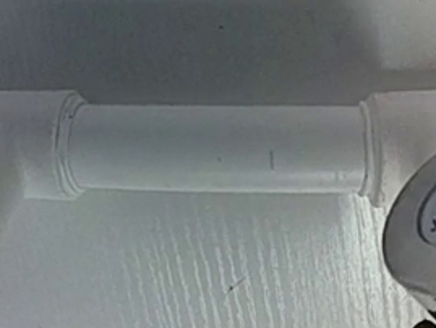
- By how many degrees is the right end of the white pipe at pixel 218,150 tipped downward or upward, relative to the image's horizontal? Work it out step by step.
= Ends: right 368,152; left 68,145
Result: 1° down
